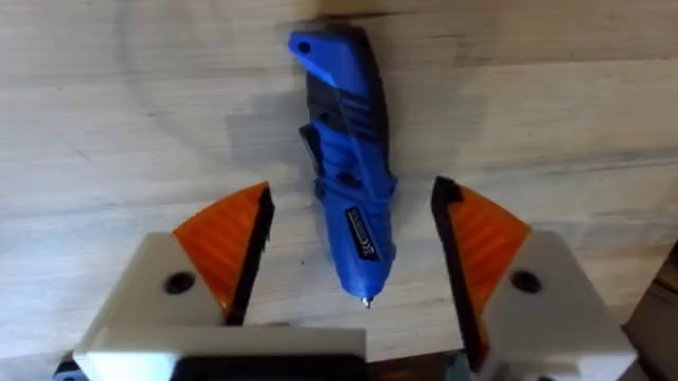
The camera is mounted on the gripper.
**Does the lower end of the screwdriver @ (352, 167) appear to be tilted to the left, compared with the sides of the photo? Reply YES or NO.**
NO

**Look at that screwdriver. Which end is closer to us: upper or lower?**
upper

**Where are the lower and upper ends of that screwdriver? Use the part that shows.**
(372, 307) and (331, 23)

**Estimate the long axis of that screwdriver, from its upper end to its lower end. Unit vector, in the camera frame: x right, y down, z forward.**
(0.14, 0.88, 0.46)

